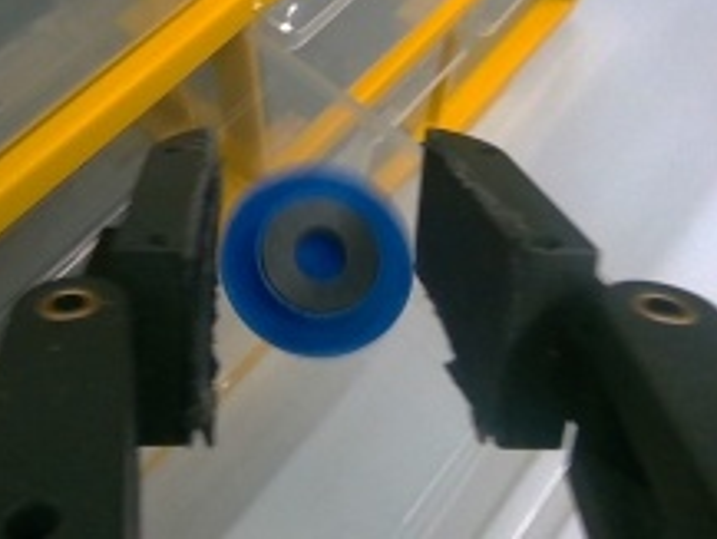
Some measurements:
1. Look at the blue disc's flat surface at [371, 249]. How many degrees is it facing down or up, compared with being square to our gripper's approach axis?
34° up.
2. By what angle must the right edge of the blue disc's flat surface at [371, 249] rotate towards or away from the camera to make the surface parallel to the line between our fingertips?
Turn it 5° towards the camera.
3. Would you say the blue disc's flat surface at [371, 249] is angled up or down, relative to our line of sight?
Up.
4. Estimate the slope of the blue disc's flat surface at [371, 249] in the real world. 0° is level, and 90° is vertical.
19°.
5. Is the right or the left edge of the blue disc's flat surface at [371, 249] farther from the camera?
The right edge.
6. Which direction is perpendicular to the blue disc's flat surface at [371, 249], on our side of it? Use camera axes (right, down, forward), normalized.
[0.23, -0.12, -0.97]
